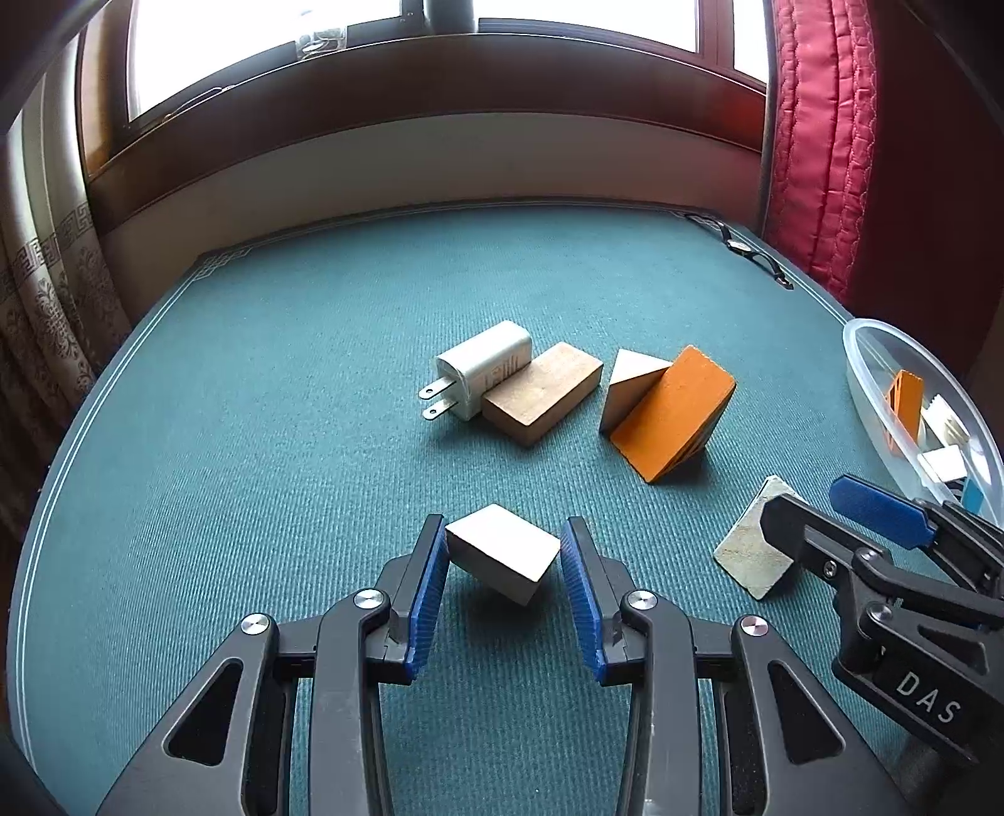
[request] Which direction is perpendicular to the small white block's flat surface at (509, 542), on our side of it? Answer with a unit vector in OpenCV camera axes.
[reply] x=0.17, y=-0.85, z=-0.50
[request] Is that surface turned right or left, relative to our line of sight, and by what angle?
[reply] Right by 14 degrees
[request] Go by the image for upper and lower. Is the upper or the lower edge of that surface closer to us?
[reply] Lower
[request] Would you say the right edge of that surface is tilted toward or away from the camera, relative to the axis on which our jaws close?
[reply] Away
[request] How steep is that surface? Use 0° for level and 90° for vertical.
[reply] 19 degrees
